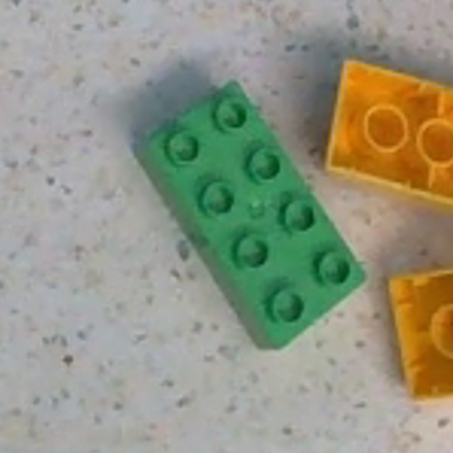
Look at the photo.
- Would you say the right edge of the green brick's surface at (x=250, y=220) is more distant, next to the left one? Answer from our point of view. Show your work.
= Normal (right, down, forward): x=0.20, y=-0.06, z=-0.98
Result: Yes.
